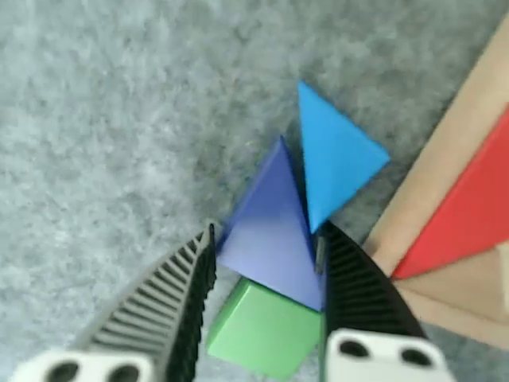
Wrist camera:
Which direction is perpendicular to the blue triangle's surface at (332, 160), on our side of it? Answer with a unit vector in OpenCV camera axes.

[-0.03, 0.36, -0.93]

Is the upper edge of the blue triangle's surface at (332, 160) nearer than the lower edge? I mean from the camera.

Yep

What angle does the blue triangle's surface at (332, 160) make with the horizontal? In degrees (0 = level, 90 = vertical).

3°

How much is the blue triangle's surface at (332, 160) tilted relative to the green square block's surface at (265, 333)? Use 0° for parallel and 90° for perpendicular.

4°

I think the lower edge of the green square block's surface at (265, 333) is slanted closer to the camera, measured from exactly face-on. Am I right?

Nope

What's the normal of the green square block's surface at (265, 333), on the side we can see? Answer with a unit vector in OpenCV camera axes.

[0.03, 0.37, -0.93]

